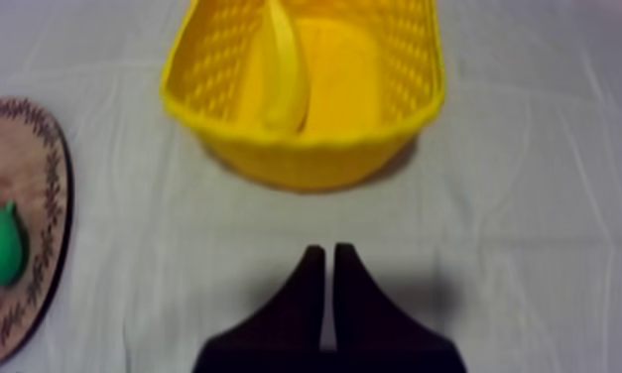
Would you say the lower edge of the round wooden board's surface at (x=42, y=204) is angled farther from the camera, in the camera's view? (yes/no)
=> no
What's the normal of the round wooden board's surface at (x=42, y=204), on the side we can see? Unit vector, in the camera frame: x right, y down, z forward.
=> (-0.07, -0.34, -0.94)
